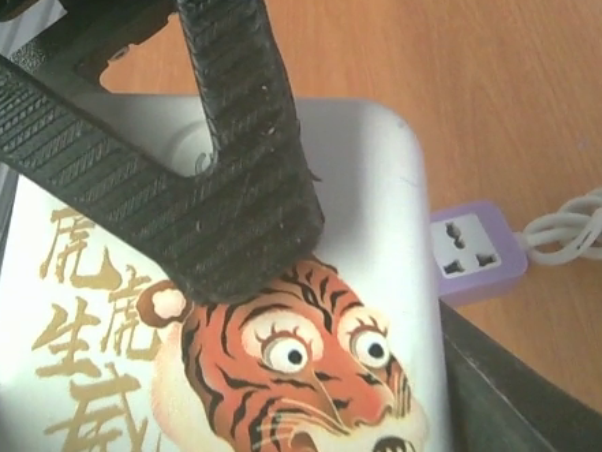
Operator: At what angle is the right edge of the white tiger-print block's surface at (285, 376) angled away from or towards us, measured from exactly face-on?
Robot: away from us by 5°
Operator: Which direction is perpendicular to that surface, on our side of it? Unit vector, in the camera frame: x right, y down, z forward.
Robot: x=0.12, y=-0.17, z=-0.98
